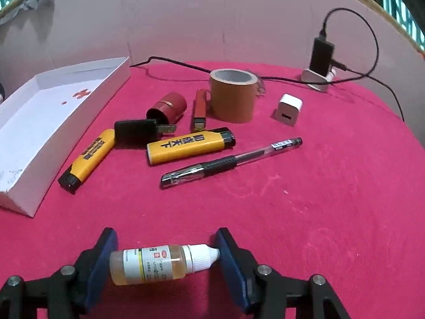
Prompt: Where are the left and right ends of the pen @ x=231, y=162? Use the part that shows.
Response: x=158, y=183 and x=302, y=141

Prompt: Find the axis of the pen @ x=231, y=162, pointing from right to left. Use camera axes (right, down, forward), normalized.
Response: (-0.91, 0.25, -0.34)

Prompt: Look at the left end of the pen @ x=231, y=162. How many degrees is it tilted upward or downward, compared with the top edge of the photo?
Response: Down by 16°

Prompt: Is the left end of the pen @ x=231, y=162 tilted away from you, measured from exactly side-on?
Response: No

